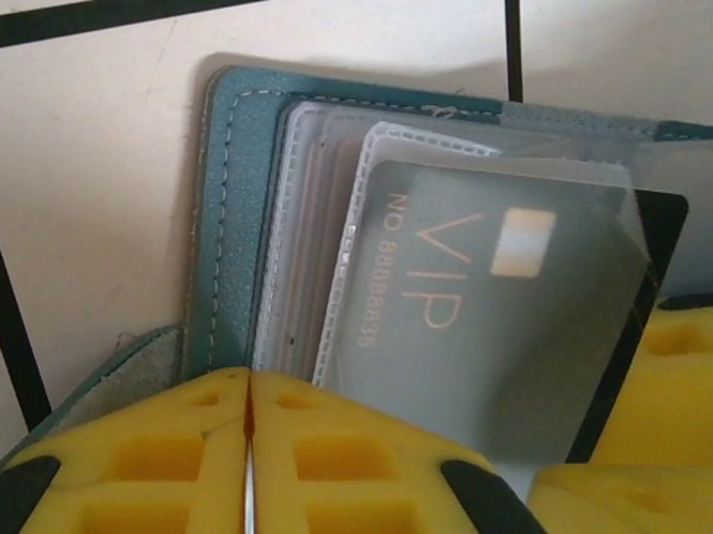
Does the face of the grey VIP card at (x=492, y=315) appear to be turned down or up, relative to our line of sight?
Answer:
down
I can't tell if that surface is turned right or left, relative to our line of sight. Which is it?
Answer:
right
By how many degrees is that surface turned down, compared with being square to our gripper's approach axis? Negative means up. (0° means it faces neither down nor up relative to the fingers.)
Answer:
-9
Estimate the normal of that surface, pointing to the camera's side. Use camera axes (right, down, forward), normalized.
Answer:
[0.28, 0.43, -0.86]
